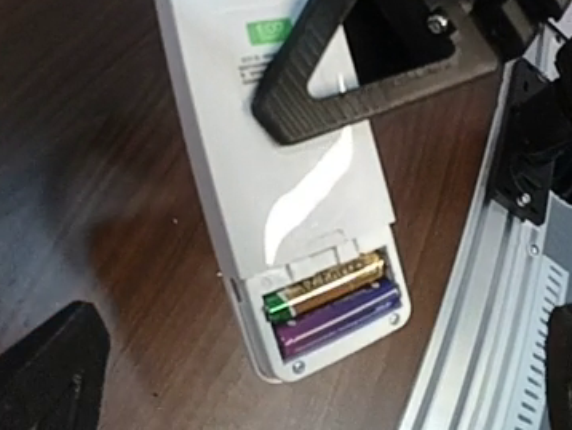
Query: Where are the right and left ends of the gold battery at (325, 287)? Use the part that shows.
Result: (385, 259) and (265, 313)
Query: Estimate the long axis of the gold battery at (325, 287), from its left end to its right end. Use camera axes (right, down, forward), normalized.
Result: [0.85, -0.30, 0.44]
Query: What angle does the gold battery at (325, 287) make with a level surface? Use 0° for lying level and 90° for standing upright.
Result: 4°
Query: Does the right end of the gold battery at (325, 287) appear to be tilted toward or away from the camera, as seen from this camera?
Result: Away
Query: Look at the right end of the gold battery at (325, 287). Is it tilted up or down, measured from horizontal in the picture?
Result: Up
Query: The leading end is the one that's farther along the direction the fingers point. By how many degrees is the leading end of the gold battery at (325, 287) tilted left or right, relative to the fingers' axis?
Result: Right by 55°
